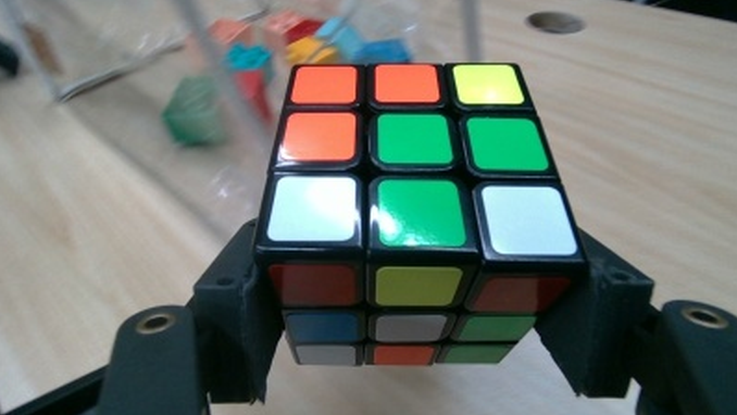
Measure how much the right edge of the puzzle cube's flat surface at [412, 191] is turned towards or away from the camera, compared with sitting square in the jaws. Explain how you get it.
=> Normal (right, down, forward): (0.01, -0.57, -0.82)
Line between the fingertips: (1.00, 0.01, 0.00)
Result: 0 degrees
